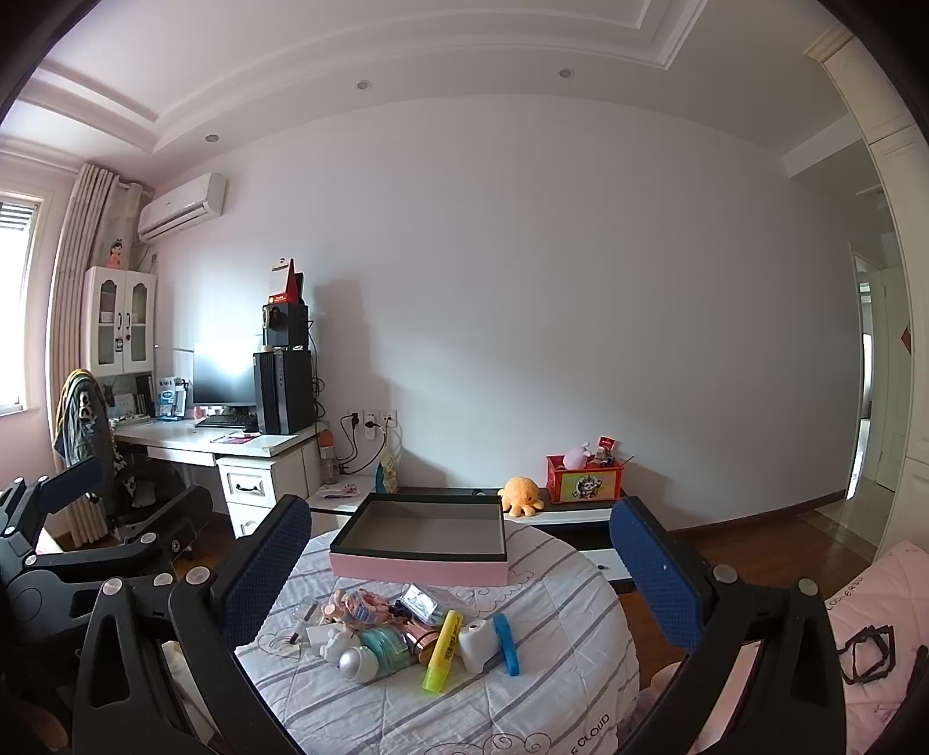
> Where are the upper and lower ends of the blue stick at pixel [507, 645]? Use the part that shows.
[499, 613] and [514, 676]
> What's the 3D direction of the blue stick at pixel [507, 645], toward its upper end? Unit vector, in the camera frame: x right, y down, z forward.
x=-0.08, y=-0.09, z=0.99
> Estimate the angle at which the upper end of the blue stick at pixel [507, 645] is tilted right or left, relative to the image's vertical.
14 degrees left
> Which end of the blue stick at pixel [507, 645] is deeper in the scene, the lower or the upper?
upper
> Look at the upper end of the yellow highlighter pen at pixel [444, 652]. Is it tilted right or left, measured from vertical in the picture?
right
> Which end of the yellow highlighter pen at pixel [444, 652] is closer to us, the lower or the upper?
lower
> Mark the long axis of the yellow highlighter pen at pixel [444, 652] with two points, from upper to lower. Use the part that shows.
[456, 610] and [431, 693]
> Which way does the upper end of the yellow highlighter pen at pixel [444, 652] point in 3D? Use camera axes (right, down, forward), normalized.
x=0.22, y=-0.56, z=0.80
